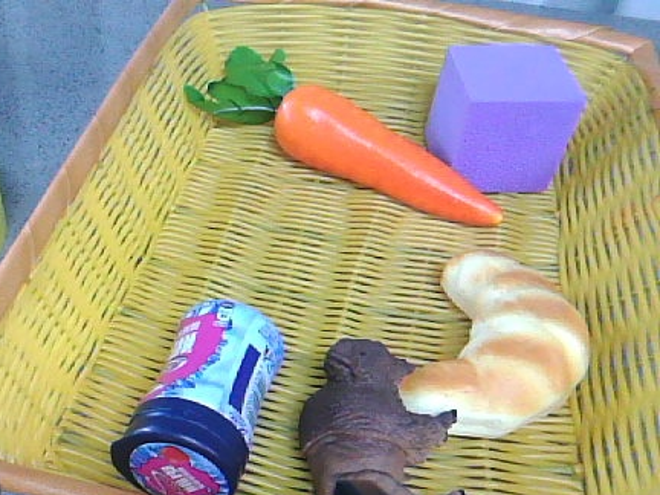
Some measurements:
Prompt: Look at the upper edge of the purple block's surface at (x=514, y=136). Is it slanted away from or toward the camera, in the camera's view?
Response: Toward.

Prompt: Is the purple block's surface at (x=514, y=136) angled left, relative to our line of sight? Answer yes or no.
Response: No.

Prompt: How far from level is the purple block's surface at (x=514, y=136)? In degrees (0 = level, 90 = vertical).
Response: 89°.

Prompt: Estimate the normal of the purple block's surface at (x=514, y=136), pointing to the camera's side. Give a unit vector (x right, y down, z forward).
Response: [0.10, 0.67, -0.73]

